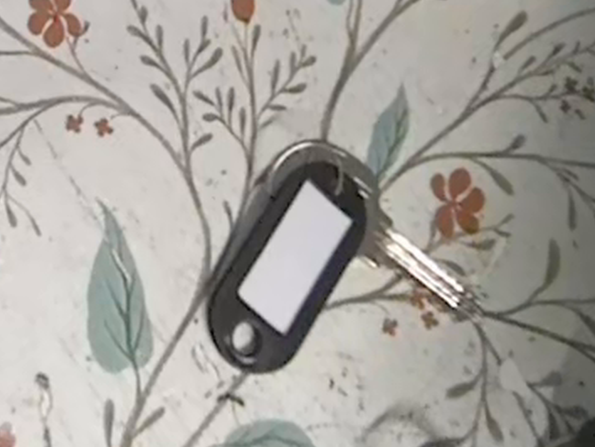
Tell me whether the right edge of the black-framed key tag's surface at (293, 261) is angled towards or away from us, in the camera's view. away
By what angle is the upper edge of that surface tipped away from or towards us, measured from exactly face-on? 3 deg away
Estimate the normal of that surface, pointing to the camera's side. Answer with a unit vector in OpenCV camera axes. x=0.48, y=-0.07, z=-0.87
